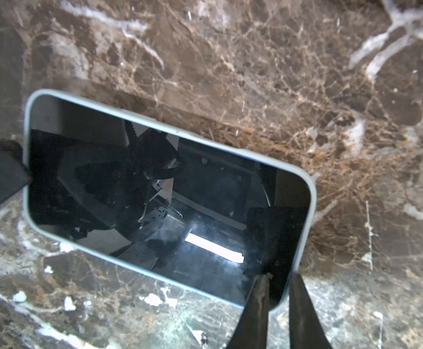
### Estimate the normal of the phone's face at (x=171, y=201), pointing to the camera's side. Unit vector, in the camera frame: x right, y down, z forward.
(-0.43, 0.20, -0.88)

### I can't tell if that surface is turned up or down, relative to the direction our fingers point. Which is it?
up

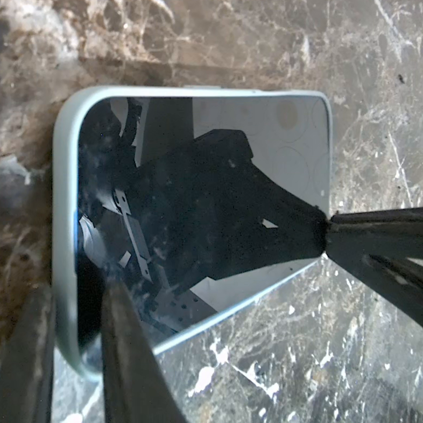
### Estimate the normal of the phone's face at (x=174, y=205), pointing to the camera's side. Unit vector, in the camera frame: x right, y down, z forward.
(0.81, 0.19, -0.55)

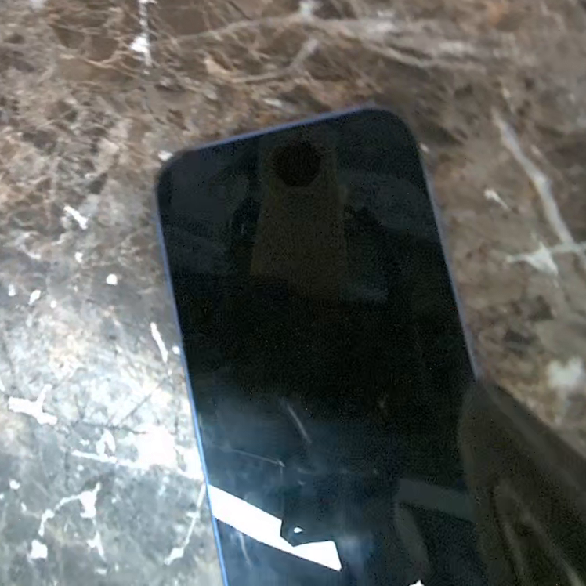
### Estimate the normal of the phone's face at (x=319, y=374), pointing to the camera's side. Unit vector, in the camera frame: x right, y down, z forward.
(-0.02, 0.24, -0.97)

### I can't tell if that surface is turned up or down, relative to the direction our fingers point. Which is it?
up

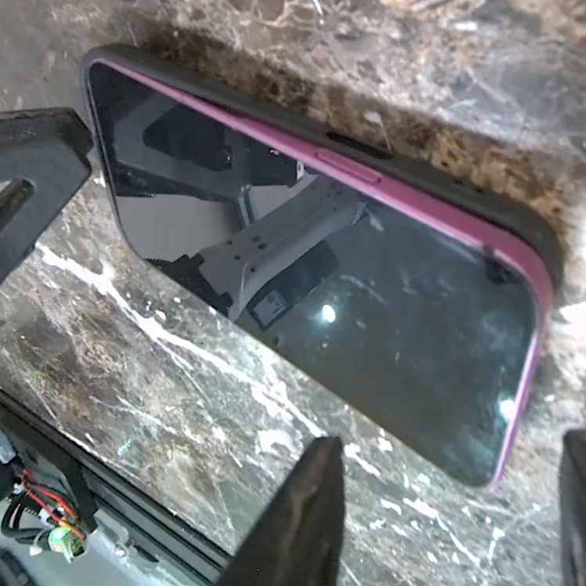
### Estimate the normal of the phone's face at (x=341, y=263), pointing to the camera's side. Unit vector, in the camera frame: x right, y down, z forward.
(-0.65, 0.56, -0.51)

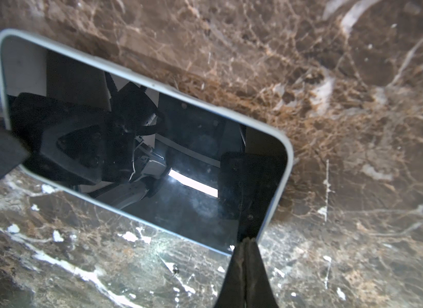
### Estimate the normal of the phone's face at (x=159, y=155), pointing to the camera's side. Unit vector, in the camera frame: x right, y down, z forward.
(-0.27, 0.32, -0.91)

